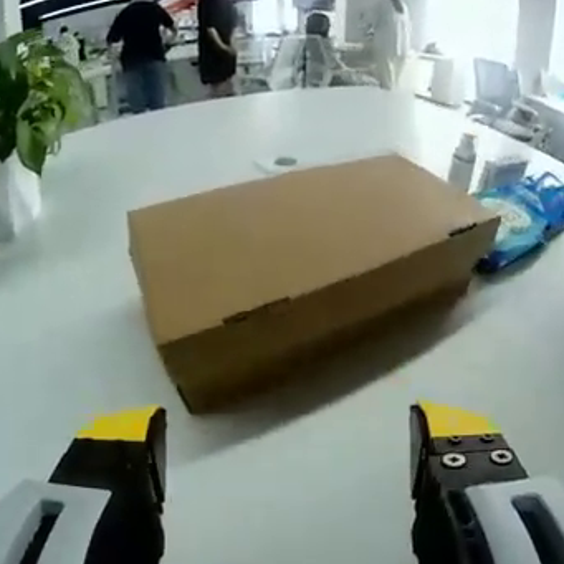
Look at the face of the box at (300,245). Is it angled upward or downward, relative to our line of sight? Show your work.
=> Normal (right, down, forward): x=-0.02, y=-0.73, z=-0.68
Result: Upward
